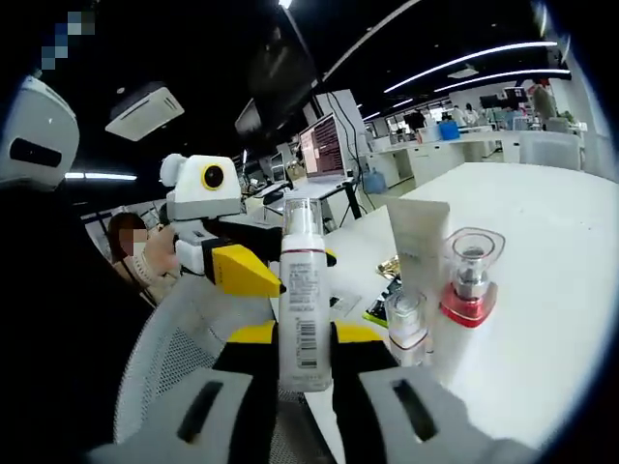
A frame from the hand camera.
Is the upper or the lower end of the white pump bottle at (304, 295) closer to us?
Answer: lower
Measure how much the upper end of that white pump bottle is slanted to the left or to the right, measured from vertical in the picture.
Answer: 0°
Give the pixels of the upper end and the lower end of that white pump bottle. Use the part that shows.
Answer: (304, 196) and (304, 392)
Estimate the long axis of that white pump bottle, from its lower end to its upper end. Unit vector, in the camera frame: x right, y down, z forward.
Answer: [-0.01, -0.86, 0.51]
